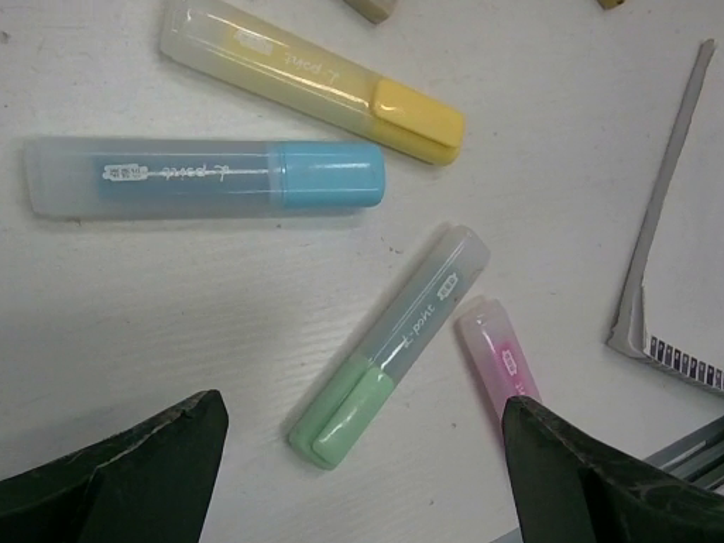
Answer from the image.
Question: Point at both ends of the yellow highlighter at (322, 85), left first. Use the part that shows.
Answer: (165, 16) and (461, 146)

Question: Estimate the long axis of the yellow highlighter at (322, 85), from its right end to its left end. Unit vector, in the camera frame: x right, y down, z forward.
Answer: x=-0.90, y=-0.27, z=-0.35

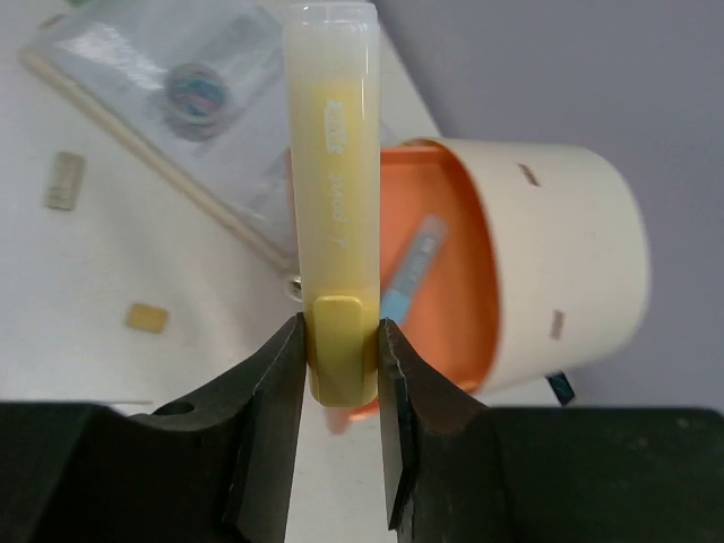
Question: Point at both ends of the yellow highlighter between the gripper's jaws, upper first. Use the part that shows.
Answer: (327, 3) and (344, 407)

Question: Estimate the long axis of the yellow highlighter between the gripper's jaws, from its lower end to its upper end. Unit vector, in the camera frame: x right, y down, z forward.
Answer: x=-0.02, y=-0.93, z=-0.38

